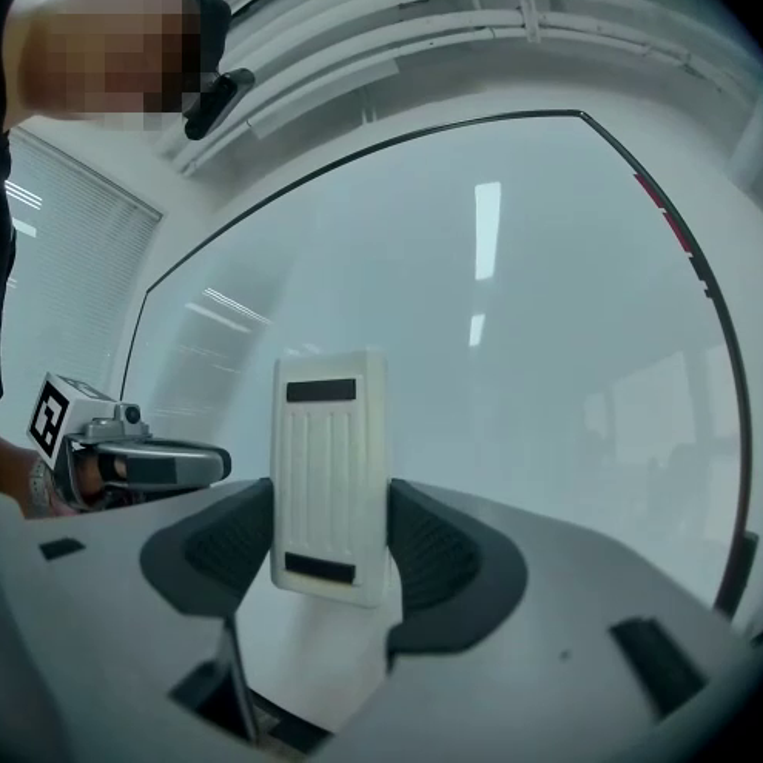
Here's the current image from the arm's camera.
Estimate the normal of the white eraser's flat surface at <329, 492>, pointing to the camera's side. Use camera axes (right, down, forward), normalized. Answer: x=-0.01, y=-0.15, z=-0.99
